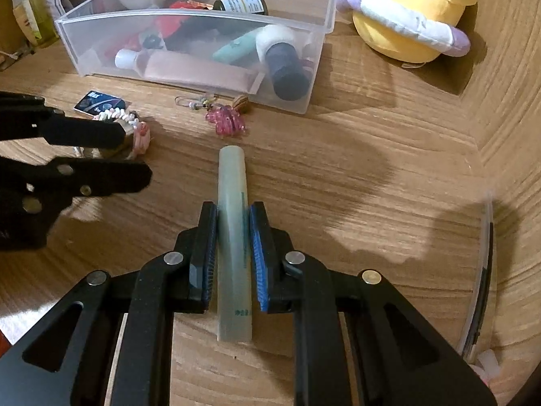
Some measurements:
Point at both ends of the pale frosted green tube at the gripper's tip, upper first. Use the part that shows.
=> <232, 145> and <234, 341>
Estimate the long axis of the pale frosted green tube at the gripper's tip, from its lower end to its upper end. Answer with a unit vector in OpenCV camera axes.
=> (-0.09, -0.90, 0.42)
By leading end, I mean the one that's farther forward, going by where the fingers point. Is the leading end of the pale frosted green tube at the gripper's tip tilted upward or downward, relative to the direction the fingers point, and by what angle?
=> Up by 37°
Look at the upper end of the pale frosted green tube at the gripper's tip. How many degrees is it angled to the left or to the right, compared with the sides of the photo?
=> Left by 1°
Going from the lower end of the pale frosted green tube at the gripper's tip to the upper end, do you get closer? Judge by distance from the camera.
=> No
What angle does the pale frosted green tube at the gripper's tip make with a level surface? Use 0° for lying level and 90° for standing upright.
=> 1°
